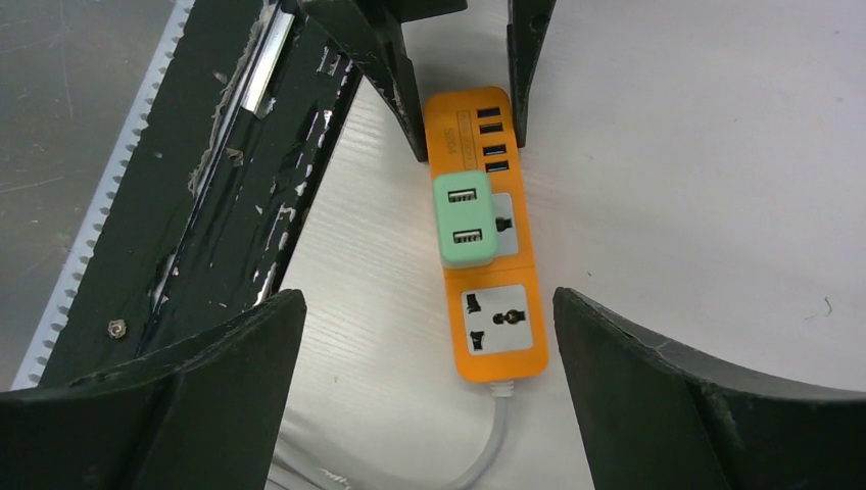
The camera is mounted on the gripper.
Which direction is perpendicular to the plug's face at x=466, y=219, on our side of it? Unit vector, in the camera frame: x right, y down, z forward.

(-0.04, -0.10, -0.99)

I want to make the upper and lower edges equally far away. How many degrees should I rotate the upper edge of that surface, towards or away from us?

Turn it towards us by 9°.

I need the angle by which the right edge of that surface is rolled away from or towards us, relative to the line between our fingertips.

Towards by 3°.

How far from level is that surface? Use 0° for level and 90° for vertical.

1°.

